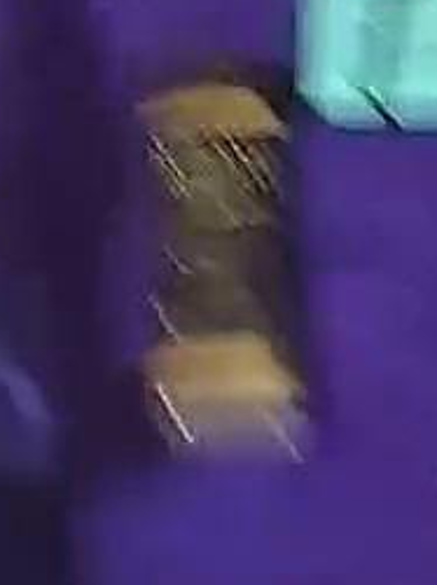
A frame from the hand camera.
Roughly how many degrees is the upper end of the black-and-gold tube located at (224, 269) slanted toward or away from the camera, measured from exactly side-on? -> away from the camera by 40°
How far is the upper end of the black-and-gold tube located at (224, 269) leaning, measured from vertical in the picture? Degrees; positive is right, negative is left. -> -2
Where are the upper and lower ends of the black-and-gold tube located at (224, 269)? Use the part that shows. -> (221, 76) and (232, 461)
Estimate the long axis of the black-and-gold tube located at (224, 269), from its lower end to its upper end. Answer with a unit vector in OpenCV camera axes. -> (-0.03, -0.78, 0.62)
